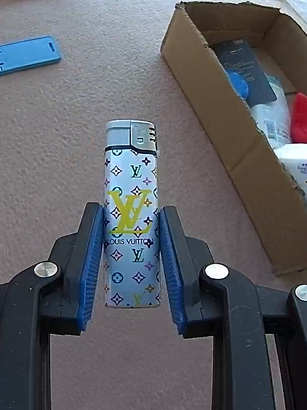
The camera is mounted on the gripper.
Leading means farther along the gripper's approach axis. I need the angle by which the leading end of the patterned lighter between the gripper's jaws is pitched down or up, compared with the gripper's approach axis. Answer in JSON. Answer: {"direction": "up", "degrees": 50}
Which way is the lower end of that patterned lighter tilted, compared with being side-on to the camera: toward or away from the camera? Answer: Toward
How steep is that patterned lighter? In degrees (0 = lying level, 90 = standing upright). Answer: 9 degrees
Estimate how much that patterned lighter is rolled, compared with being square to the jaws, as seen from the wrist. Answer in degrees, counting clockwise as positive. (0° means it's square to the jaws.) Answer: -2
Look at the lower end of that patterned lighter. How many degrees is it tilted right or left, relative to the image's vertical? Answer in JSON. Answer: {"direction": "right", "degrees": 1}
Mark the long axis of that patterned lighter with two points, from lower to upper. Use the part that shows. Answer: (132, 307) and (128, 120)
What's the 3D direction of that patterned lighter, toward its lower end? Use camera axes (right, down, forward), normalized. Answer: [0.04, 0.98, -0.18]
